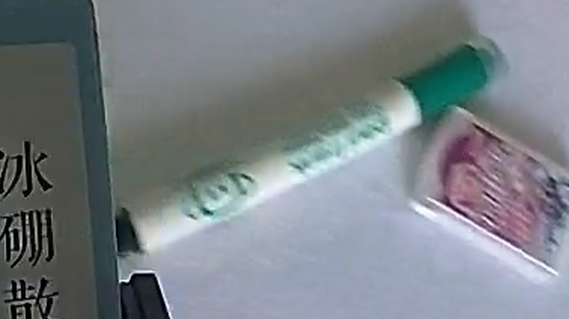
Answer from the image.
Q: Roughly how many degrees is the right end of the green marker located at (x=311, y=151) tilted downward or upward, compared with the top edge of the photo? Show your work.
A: Ends: right (x=501, y=53); left (x=116, y=242)
Result: 26° upward
